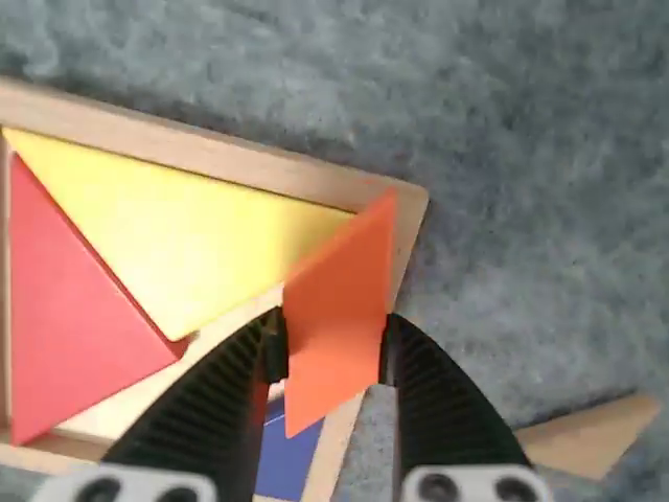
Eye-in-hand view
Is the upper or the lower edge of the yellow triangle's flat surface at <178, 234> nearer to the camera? upper
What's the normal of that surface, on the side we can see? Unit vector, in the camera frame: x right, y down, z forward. x=-0.06, y=0.35, z=-0.93
